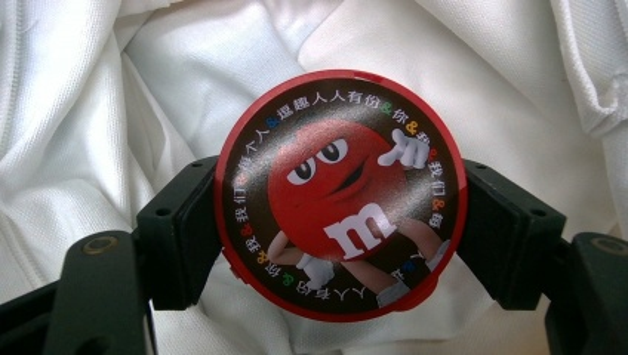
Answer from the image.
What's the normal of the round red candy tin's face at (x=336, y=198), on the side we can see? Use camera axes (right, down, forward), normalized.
[-0.03, -0.01, -1.00]
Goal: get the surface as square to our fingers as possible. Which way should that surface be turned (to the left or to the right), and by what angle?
Turn it 2 deg right
